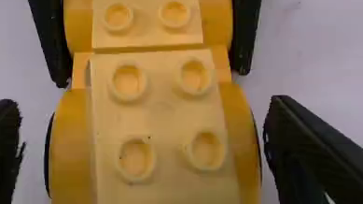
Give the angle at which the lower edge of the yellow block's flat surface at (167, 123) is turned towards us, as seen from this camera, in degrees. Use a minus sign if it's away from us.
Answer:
6
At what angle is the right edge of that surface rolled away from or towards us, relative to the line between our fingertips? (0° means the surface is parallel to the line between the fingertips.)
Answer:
towards by 1 degree
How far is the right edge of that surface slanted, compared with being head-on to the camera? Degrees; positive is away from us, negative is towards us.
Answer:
2
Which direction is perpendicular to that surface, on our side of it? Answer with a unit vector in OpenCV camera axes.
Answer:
(0.07, -0.16, -0.98)
